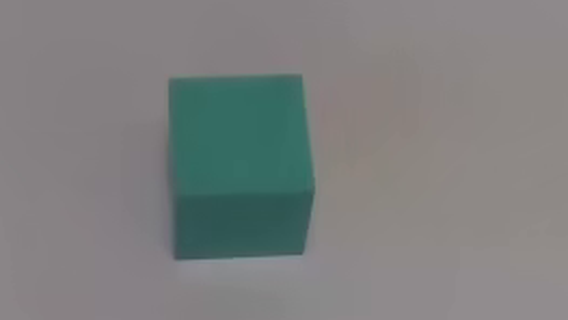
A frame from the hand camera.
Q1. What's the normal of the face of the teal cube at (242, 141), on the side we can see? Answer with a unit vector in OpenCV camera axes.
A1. (0.05, -0.52, -0.86)

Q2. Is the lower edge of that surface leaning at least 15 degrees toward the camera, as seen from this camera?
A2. Yes.

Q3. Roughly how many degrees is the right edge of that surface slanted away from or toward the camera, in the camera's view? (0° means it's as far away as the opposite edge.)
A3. Away from the camera by 1 degree.

